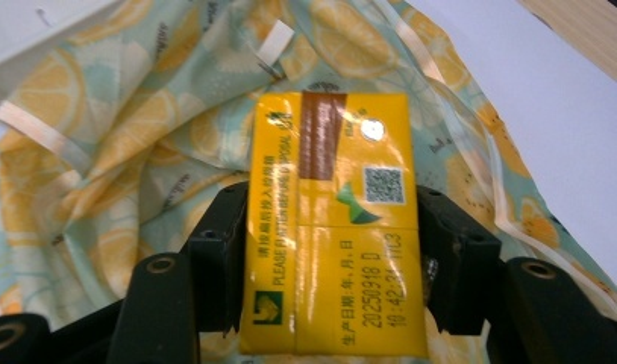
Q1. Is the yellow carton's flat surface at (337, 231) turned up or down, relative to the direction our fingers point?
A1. Up.

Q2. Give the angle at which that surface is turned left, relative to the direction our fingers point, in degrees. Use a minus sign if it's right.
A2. 1

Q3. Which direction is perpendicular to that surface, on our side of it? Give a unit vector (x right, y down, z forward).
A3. x=0.03, y=-0.27, z=-0.96

